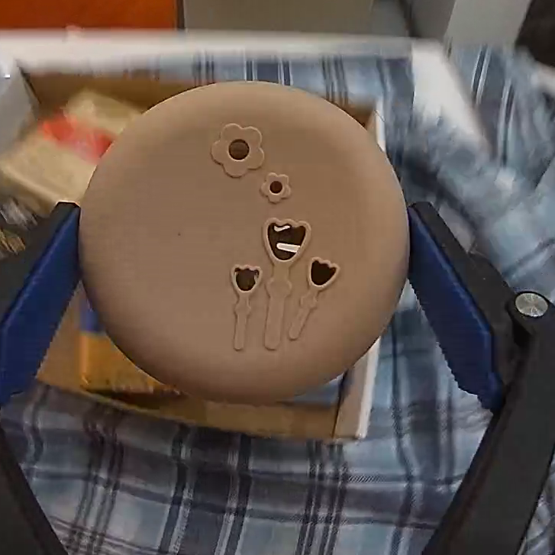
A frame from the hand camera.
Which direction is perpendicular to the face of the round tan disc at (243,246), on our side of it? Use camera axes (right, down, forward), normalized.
[0.06, -0.14, -0.99]
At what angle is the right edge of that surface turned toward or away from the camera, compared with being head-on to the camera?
0 degrees
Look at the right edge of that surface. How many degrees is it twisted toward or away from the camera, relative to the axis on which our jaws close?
0 degrees
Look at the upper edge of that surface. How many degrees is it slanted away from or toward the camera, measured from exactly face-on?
12 degrees away from the camera
